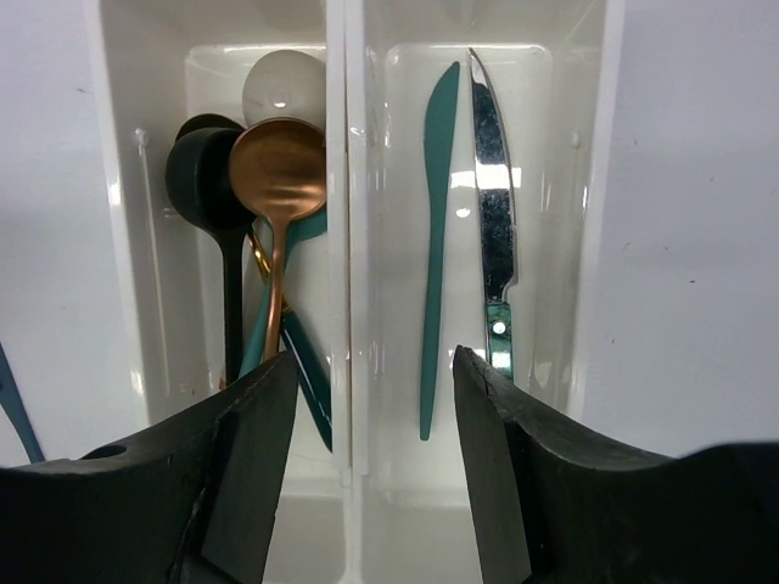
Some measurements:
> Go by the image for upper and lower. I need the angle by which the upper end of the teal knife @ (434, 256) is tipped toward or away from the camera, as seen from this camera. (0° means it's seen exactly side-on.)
8 deg toward the camera
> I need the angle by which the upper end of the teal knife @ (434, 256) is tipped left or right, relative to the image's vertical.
3 deg right
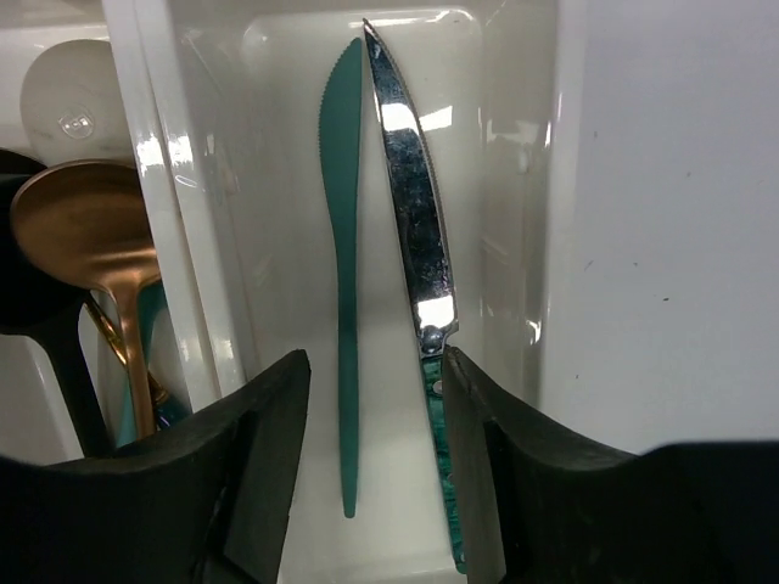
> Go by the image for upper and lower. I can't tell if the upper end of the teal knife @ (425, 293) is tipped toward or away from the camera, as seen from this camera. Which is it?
Toward the camera
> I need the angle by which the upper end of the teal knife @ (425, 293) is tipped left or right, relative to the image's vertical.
7 deg left
